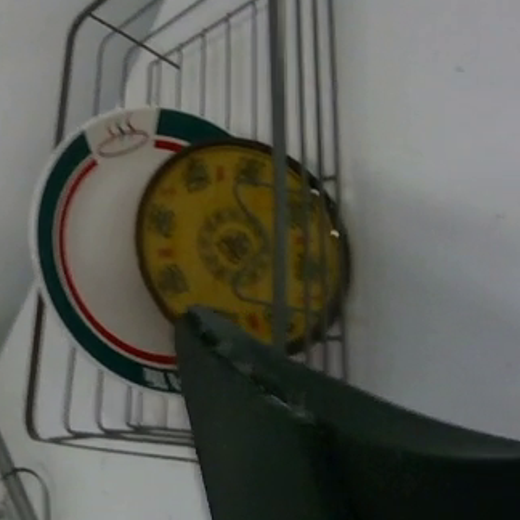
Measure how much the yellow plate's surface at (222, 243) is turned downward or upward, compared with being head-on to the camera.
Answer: 6° up.
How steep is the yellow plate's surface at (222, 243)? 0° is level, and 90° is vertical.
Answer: 66°.
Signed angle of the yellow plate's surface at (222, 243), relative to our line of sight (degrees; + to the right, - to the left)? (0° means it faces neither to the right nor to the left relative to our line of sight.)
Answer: 21
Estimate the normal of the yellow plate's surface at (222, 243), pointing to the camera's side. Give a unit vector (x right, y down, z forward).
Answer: [0.41, -0.07, -0.91]
